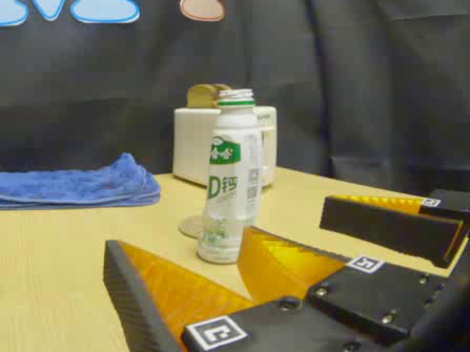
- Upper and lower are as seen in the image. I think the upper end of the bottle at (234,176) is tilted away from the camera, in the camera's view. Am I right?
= No
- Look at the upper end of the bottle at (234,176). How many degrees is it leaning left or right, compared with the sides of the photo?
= Right by 6 degrees
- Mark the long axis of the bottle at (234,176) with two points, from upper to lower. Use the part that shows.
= (236,89) and (219,262)
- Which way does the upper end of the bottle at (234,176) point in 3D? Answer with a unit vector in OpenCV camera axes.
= (0.06, -0.97, -0.23)
